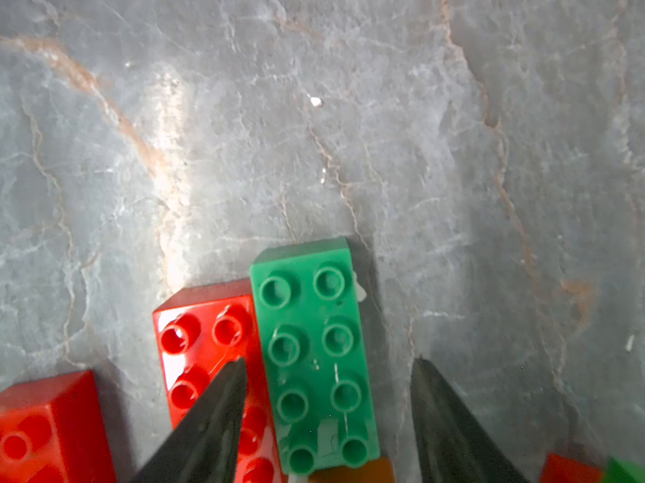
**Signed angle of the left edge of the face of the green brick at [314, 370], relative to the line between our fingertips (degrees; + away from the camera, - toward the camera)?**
-4

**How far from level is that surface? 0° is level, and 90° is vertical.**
3°

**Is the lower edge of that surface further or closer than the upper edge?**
further

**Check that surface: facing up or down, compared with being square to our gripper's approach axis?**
up

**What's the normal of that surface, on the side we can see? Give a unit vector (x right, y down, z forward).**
(0.04, 0.18, -0.98)

